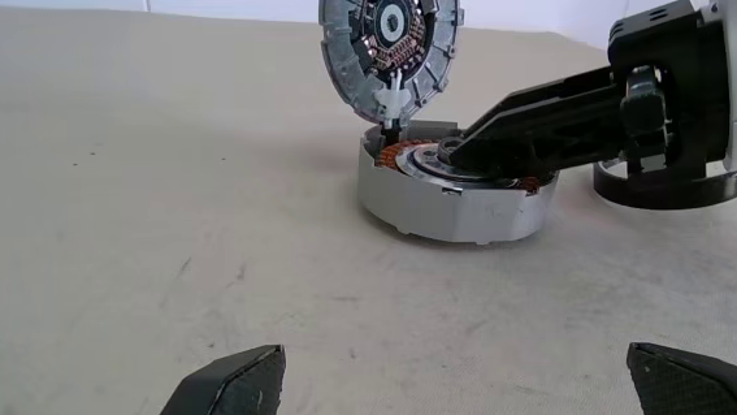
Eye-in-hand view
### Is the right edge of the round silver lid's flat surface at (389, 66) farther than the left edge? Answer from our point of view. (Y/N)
Y

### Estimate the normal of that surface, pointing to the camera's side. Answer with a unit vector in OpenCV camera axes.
x=0.44, y=0.16, z=-0.88

